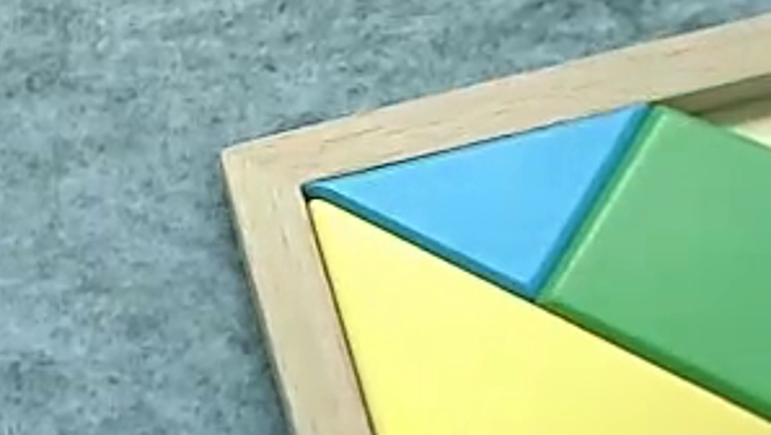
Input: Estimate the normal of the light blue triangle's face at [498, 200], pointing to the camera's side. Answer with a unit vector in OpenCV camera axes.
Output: [0.06, -0.43, -0.90]
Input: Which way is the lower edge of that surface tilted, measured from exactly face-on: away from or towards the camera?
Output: towards
